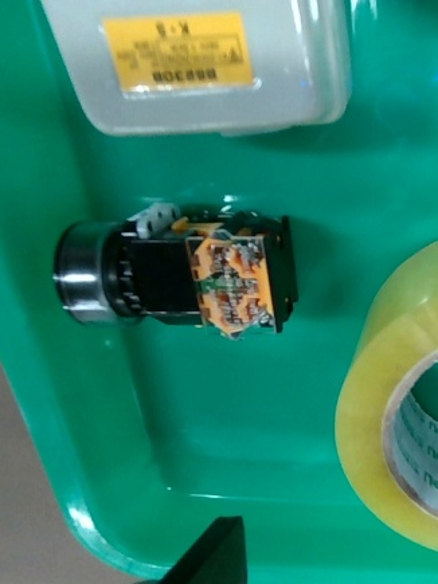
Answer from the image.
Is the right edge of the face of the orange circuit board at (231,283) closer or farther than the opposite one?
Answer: closer
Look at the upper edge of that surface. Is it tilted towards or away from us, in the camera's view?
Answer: towards
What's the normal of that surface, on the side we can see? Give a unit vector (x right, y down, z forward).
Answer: (-0.30, 0.36, -0.88)
